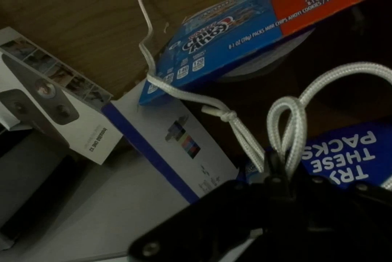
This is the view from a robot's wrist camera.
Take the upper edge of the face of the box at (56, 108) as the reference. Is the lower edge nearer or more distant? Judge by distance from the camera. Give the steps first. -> Normal (right, down, forward): x=-0.18, y=0.56, z=-0.81
Result: More distant
